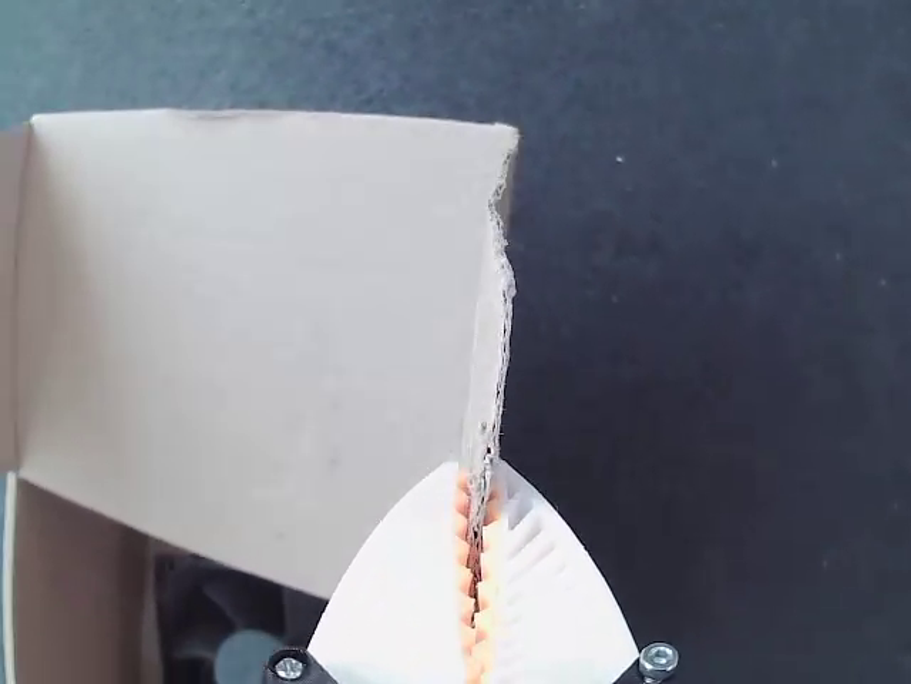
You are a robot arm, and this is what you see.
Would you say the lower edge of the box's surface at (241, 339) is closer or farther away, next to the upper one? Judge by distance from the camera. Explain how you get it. Normal (right, down, forward): (-0.31, 0.14, -0.94)
Result: Farther away.
